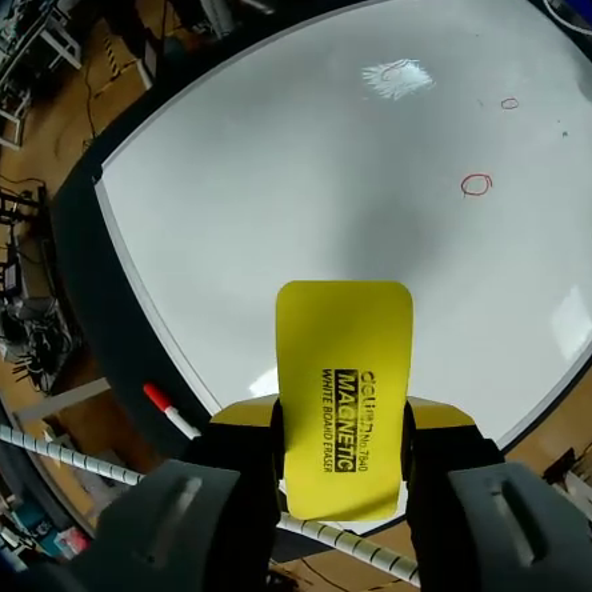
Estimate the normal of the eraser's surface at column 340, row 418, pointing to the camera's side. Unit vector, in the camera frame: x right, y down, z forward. (-0.17, 0.03, -0.98)
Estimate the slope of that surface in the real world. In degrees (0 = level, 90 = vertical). 1°
